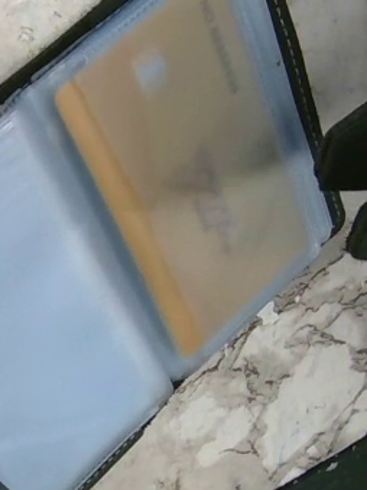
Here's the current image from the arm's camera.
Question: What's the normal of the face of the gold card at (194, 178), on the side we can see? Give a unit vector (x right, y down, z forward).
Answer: x=0.70, y=0.11, z=-0.70

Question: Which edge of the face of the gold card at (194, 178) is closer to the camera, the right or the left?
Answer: Left

